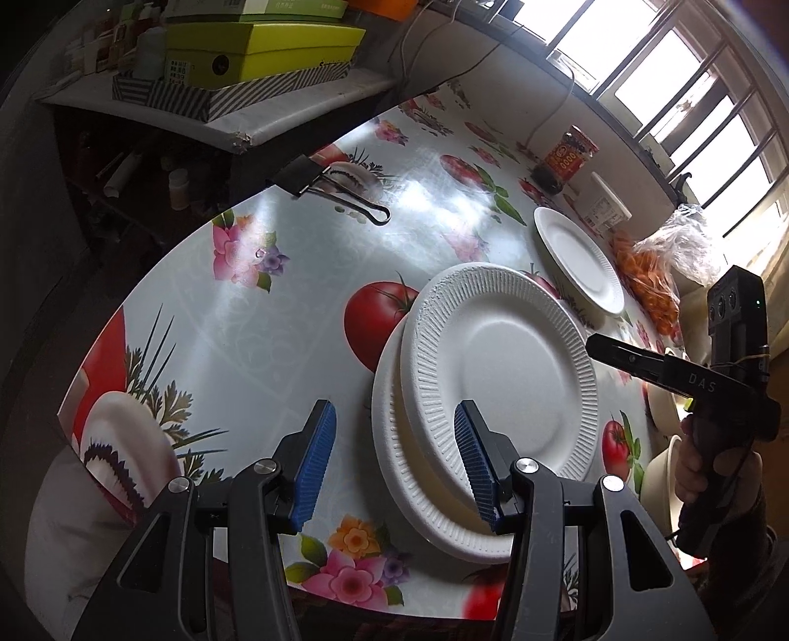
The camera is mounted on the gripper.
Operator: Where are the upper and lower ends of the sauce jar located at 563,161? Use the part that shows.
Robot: 585,134 and 541,188
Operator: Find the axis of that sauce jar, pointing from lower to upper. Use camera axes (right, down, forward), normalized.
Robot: (0.37, -0.51, -0.78)
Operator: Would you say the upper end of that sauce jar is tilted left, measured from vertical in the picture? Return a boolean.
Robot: false
